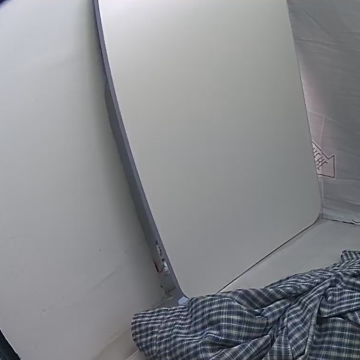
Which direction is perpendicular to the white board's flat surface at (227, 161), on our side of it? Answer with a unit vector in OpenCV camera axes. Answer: x=0.53, y=-0.05, z=-0.85
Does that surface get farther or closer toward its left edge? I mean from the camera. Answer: Closer.
